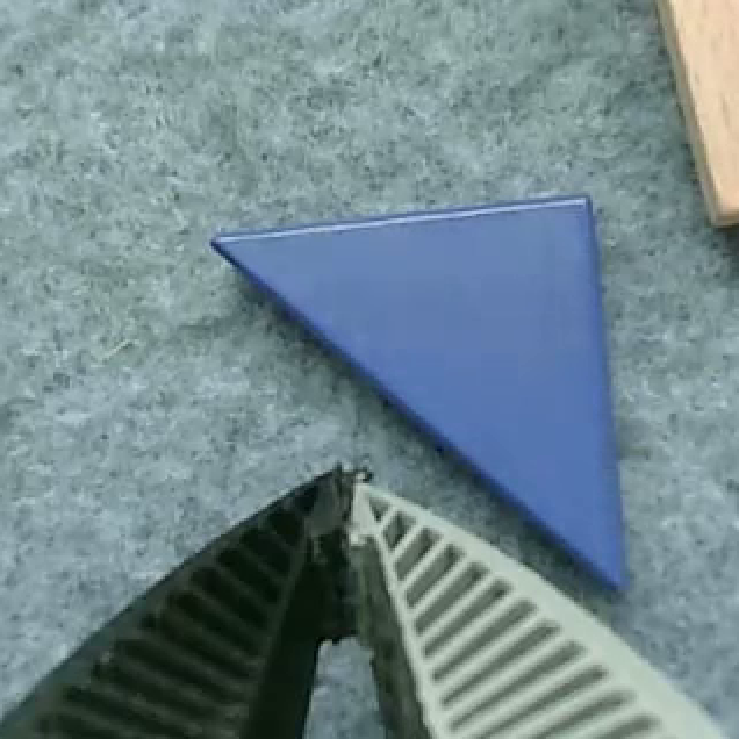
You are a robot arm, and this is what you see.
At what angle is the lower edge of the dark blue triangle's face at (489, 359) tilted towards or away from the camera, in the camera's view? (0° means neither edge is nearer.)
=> towards the camera by 4 deg
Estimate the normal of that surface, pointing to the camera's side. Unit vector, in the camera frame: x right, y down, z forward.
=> (-0.17, -0.06, -0.98)
